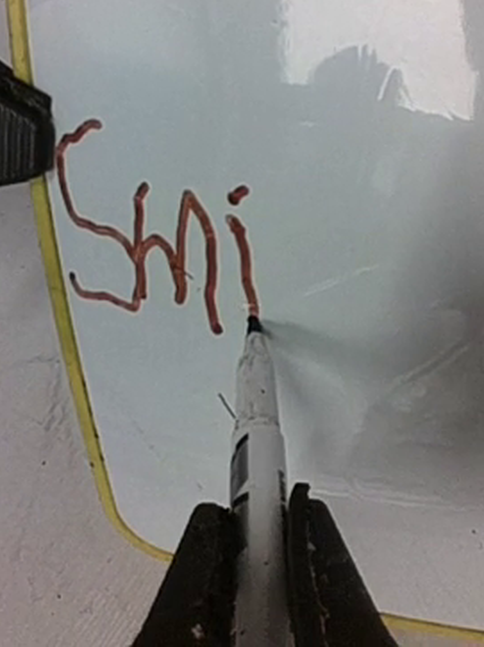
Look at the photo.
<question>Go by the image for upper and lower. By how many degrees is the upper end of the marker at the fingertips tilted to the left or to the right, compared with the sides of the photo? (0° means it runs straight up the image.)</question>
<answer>2° left</answer>
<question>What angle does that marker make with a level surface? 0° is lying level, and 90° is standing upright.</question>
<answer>35°</answer>
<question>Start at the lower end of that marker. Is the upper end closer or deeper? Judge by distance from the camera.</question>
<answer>deeper</answer>
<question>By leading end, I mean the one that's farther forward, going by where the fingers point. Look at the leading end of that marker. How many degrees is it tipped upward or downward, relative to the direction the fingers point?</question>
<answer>8° down</answer>
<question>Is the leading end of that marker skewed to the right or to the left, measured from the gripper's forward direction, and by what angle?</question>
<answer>1° left</answer>
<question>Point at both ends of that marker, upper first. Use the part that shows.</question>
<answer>(254, 317) and (265, 646)</answer>
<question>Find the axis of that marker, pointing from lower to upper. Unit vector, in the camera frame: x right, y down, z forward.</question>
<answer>x=0.00, y=-0.46, z=0.89</answer>
